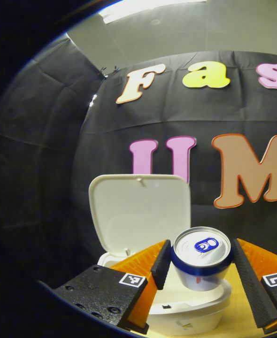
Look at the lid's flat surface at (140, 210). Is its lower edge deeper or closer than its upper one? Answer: Deeper.
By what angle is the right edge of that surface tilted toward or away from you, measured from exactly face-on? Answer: Away by 6 degrees.
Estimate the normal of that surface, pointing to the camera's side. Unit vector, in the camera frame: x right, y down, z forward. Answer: (0.08, 0.07, -0.99)
